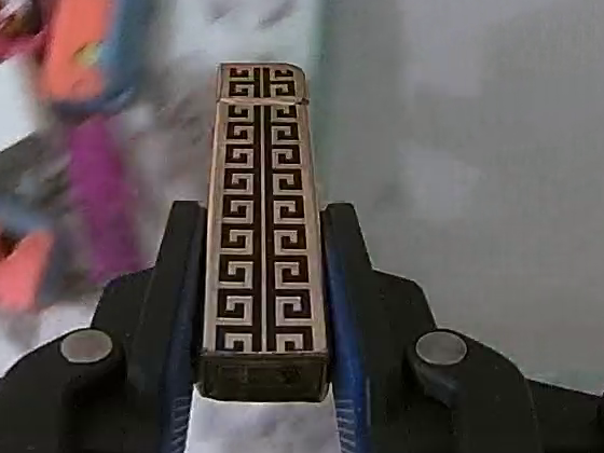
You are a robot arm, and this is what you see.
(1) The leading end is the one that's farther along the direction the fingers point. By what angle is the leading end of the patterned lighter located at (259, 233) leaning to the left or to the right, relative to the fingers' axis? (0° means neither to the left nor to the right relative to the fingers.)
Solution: 0 deg
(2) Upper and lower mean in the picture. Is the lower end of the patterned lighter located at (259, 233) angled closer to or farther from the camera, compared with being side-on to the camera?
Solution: Closer
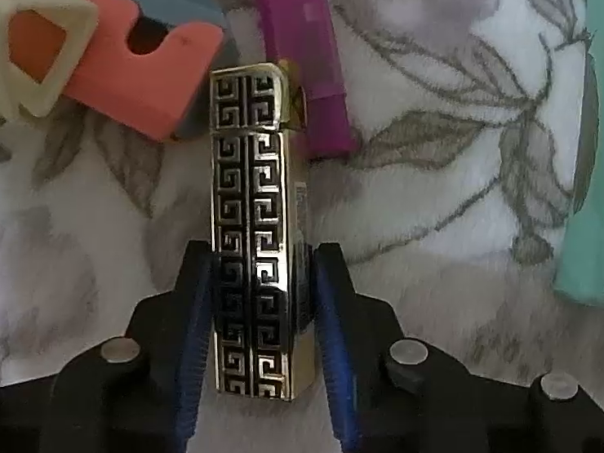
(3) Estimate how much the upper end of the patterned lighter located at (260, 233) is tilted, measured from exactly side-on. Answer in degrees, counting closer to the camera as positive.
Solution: 4
